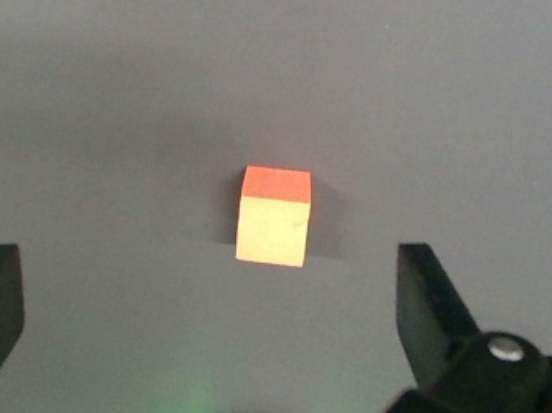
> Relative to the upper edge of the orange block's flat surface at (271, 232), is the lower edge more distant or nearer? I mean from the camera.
more distant
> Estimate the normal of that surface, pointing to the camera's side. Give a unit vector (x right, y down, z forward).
[-0.02, 0.45, -0.89]
